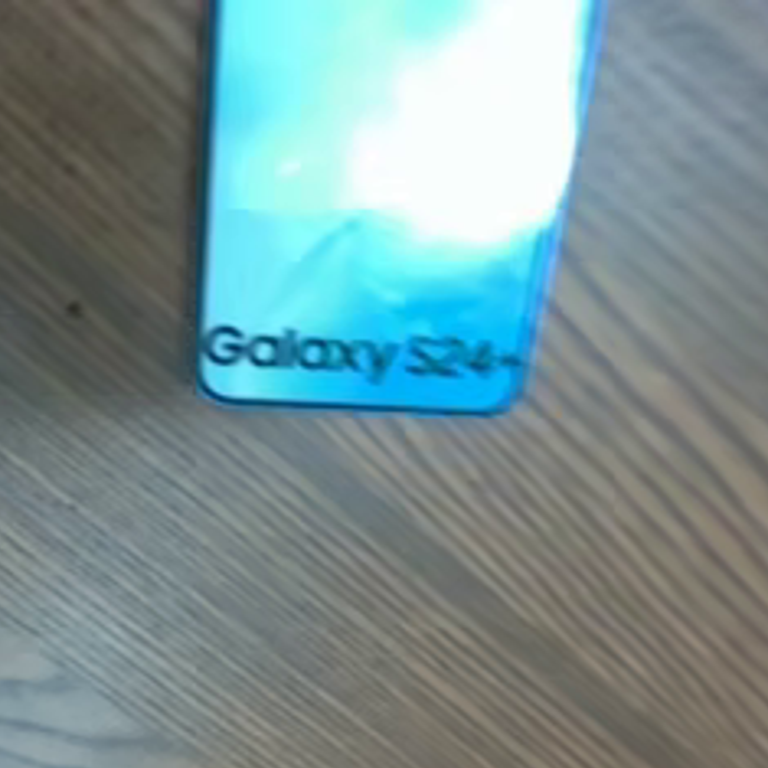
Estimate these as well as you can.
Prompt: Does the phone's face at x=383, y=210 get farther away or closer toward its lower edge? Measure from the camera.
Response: farther away

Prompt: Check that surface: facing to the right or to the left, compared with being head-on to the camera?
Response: right

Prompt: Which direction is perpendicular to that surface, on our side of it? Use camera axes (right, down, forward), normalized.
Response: (0.15, 0.30, -0.94)

